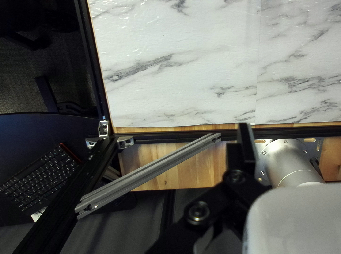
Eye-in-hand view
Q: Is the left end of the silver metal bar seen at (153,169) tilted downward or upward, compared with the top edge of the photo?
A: down
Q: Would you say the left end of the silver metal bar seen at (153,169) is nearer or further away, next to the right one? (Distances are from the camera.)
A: nearer
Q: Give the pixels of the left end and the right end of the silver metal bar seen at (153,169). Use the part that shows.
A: (74,211) and (220,133)
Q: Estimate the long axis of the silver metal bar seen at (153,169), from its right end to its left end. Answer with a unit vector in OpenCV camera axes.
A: (-0.79, 0.34, -0.51)
